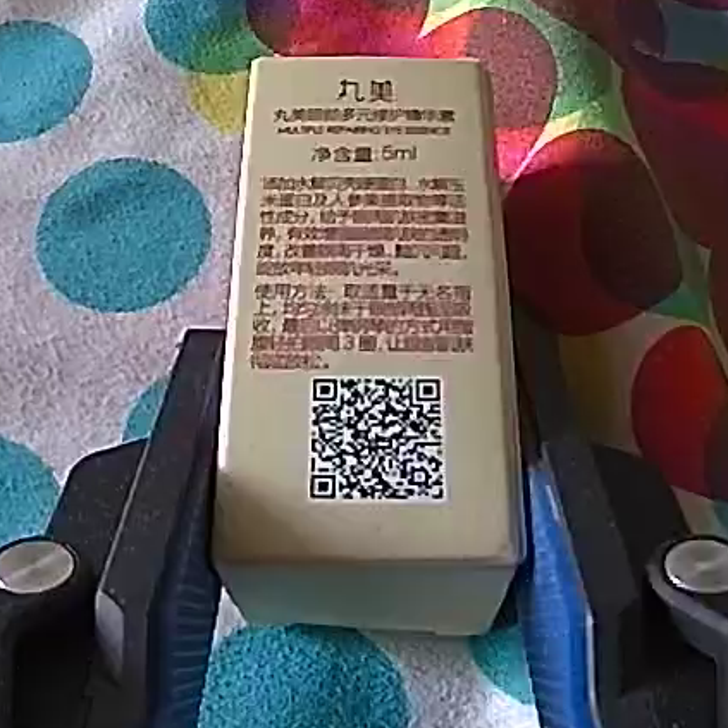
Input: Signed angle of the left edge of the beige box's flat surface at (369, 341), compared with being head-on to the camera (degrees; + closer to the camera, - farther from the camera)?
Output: -1
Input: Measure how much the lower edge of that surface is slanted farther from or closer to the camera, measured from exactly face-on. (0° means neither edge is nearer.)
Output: 24° closer
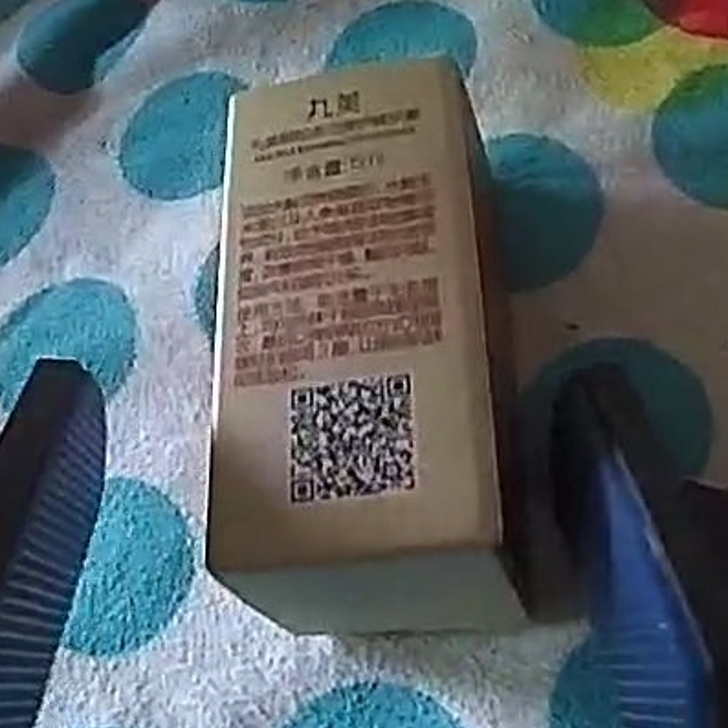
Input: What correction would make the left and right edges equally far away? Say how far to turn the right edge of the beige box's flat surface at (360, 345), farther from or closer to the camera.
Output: Turn it 17° farther from the camera
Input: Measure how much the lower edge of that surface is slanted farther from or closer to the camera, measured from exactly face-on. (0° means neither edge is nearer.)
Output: 26° closer
